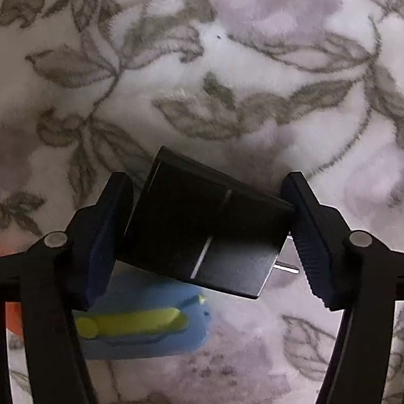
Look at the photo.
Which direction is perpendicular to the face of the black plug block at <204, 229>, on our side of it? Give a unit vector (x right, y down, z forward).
(0.10, 0.20, -0.98)

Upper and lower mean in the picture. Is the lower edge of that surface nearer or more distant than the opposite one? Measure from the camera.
more distant

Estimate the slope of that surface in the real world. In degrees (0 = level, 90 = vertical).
10°

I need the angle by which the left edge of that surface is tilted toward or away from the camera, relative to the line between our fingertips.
6° toward the camera

